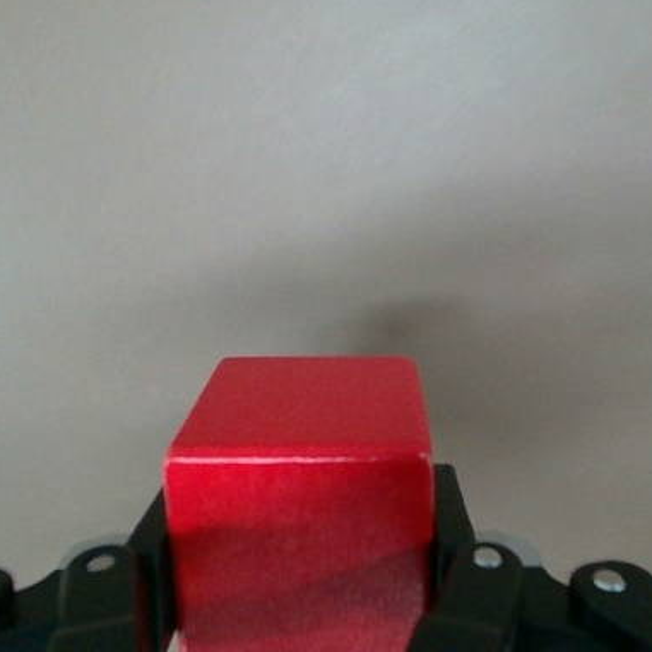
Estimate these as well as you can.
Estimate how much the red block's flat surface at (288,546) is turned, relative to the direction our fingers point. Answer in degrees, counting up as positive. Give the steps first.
Normal (right, down, forward): x=-0.06, y=0.27, z=-0.96
Fingers: x=0.04, y=-0.20, z=0.98
Result: -4
